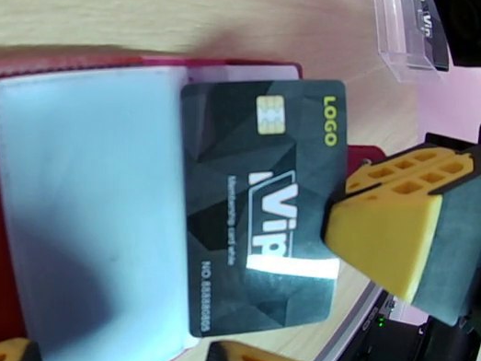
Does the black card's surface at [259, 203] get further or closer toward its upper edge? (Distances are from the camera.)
Closer.
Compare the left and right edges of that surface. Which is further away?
Right.
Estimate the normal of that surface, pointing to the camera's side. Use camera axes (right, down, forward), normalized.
[0.22, 0.17, -0.96]
